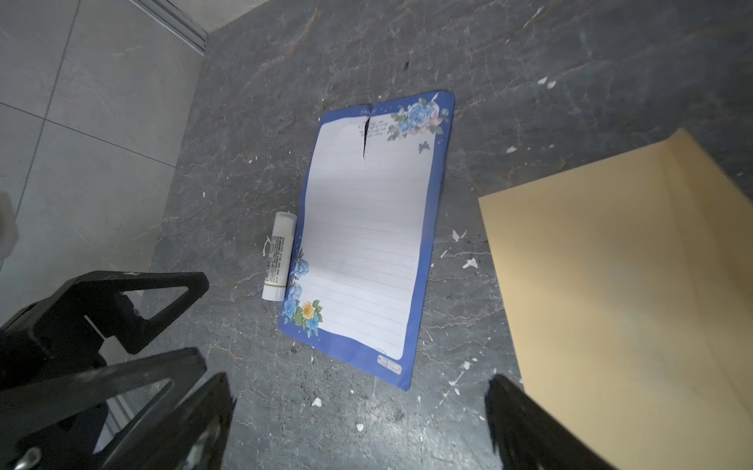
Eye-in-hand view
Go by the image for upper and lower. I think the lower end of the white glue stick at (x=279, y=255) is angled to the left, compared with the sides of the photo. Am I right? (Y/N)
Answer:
Y
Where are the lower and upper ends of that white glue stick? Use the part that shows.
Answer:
(x=272, y=300) and (x=286, y=212)
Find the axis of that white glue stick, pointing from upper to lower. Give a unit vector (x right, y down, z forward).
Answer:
x=-0.12, y=0.98, z=-0.13
